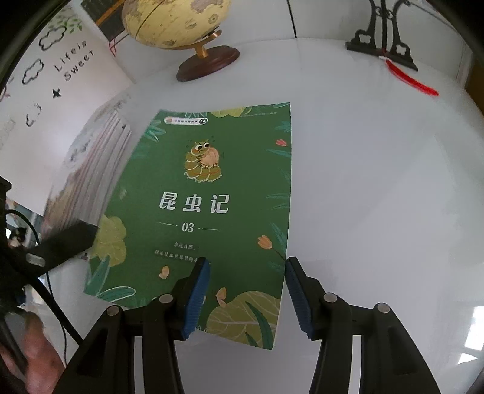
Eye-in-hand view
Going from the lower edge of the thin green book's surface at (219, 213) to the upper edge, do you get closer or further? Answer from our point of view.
Further
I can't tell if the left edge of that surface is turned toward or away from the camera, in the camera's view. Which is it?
Away
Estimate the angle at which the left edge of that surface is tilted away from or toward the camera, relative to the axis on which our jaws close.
Away by 10°
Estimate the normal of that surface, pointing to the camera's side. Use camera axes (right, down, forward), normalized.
[-0.19, -0.46, -0.87]
